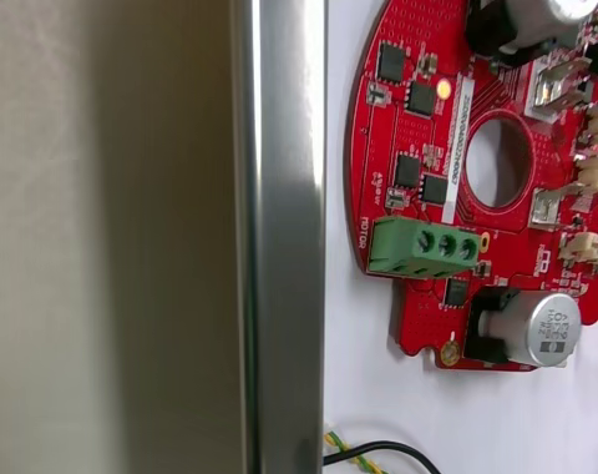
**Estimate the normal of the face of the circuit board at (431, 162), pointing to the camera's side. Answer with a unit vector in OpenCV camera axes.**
x=0.47, y=-0.02, z=-0.88

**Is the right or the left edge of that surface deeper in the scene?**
Right.

